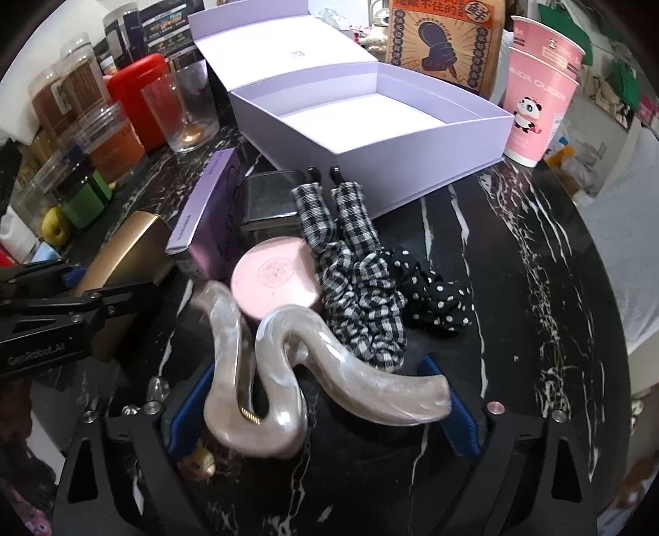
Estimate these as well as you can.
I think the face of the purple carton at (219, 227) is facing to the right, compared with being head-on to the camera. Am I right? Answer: Yep.
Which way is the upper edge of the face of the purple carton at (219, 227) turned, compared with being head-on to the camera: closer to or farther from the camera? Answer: Farther.
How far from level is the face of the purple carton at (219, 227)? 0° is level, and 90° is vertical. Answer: 84°.
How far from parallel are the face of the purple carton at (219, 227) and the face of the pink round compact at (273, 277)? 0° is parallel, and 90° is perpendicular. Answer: 85°.
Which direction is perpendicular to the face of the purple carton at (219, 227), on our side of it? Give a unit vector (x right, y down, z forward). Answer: x=0.99, y=-0.08, z=-0.14
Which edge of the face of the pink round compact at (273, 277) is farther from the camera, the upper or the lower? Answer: Upper.
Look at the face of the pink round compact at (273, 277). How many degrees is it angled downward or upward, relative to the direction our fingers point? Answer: 44° up.
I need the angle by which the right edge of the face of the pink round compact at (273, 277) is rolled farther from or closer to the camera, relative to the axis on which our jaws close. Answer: 5° closer.
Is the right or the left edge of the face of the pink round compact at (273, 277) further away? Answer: Left.
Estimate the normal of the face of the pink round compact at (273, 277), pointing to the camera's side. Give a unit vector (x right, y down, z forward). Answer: x=-0.08, y=-0.53, z=-0.84
